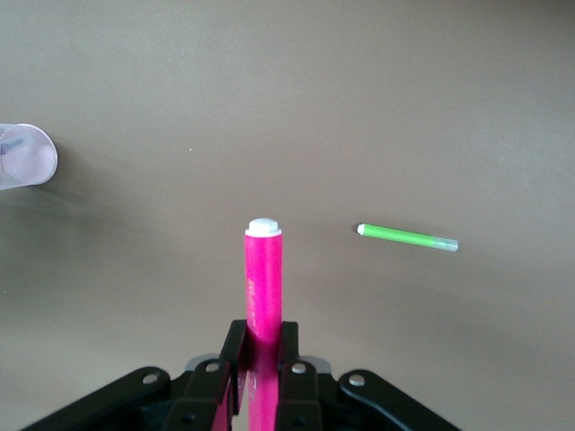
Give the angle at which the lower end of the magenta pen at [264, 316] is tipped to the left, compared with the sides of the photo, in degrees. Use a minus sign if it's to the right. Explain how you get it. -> Ends: lower [263, 430]; upper [264, 218]
Result: 0
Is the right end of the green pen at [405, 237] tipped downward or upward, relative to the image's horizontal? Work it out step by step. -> Ends: right [458, 246]; left [357, 228]
Result: Down.
